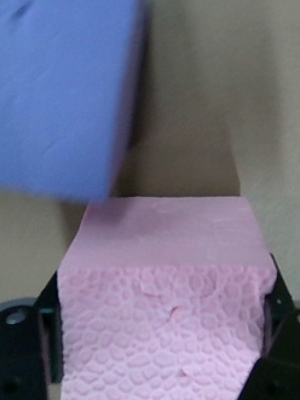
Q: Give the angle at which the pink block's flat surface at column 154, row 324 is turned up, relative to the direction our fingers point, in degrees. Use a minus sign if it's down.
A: -2
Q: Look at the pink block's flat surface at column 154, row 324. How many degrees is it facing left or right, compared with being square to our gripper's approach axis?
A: Right by 6°
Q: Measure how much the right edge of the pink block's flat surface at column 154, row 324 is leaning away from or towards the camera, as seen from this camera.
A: Away from the camera by 1°
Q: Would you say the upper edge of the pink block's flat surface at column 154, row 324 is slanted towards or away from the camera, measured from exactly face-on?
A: Towards the camera
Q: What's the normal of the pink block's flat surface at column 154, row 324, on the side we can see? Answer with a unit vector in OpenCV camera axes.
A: [-0.01, 0.29, -0.96]
